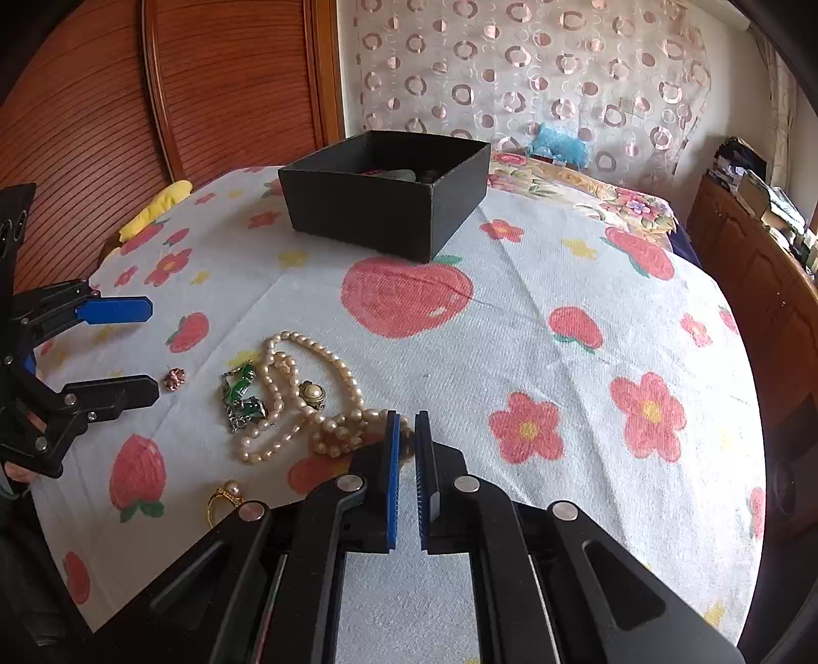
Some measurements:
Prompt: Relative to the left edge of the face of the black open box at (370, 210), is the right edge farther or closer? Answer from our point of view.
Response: closer

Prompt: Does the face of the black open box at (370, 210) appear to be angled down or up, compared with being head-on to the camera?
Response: down

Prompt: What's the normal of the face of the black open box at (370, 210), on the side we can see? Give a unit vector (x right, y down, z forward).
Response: (-0.47, 0.67, -0.57)

